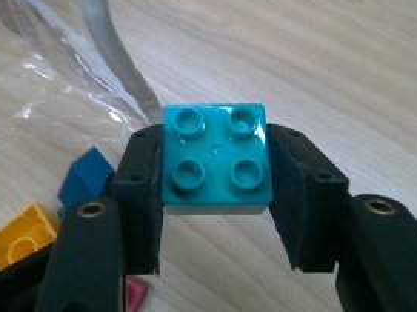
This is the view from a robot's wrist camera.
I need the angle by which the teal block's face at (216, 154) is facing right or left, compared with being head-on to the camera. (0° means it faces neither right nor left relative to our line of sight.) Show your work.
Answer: Normal (right, down, forward): [0.03, -0.31, -0.95]
Result: 3° right
